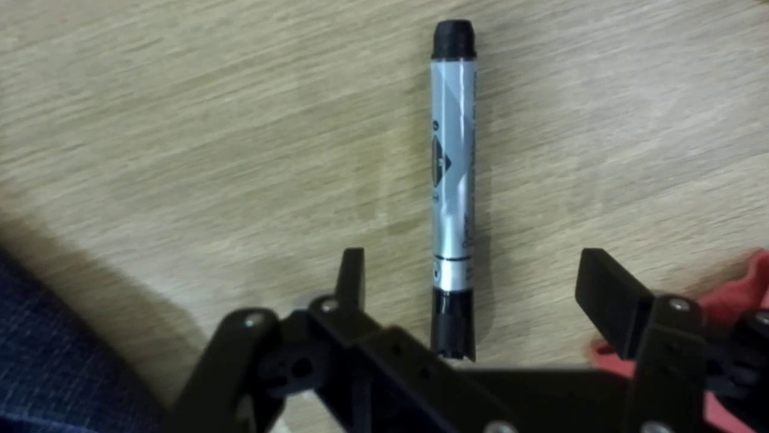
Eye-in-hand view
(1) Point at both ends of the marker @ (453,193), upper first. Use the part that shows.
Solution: (454,20) and (452,359)
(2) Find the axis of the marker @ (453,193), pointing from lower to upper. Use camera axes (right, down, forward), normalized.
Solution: x=-0.04, y=-0.96, z=-0.29
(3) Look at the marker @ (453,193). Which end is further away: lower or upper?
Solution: The lower end
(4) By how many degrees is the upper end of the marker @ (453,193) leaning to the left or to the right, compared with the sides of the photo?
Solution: 0 degrees
